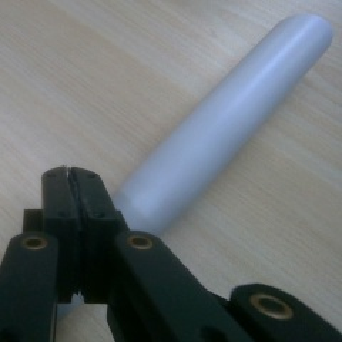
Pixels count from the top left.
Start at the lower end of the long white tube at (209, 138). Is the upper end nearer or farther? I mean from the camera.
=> farther
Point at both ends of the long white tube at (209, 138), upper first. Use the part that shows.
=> (319, 17) and (129, 226)
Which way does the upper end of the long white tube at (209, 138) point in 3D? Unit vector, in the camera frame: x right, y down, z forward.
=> [0.57, -0.68, 0.46]
